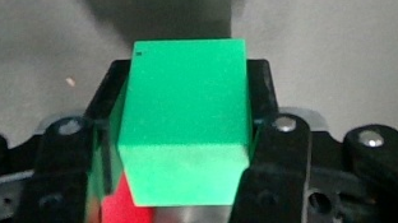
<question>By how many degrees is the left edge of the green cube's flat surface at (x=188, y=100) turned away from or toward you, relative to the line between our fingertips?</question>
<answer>Away by 1°.</answer>
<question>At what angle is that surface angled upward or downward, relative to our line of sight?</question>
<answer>Up by 37°.</answer>
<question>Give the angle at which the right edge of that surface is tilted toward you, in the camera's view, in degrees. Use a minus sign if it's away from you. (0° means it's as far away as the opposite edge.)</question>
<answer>5</answer>
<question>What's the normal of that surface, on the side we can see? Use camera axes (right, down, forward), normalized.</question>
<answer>[-0.06, -0.58, -0.81]</answer>
